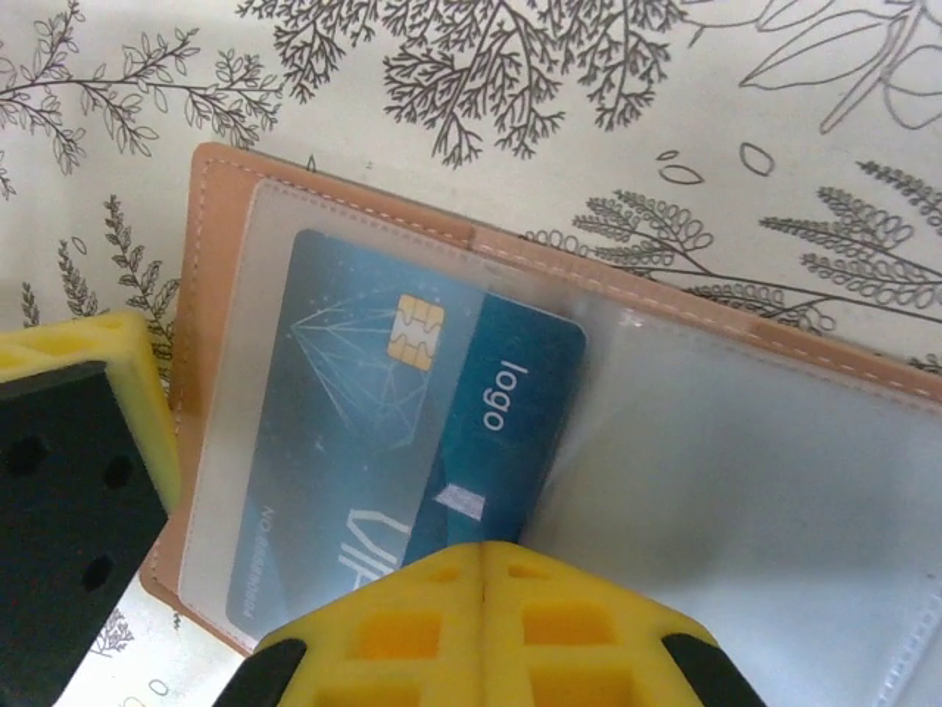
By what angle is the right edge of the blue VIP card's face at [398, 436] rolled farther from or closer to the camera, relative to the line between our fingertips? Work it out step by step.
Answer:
Normal (right, down, forward): (-0.38, 0.15, -0.91)
Line between the fingertips: (1.00, -0.02, -0.01)
Result: 22 deg closer to the camera
